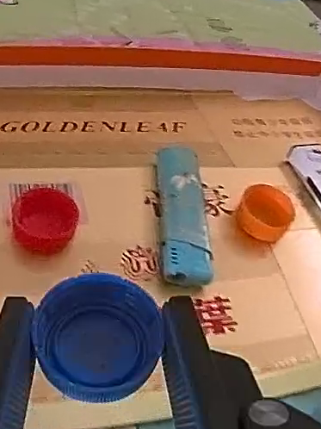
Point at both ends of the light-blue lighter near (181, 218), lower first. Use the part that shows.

(186, 291) and (175, 146)

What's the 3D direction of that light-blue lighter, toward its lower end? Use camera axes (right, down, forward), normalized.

(0.03, 0.78, -0.63)

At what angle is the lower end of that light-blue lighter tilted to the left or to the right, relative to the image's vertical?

4° right

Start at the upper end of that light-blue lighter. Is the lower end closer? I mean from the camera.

Yes

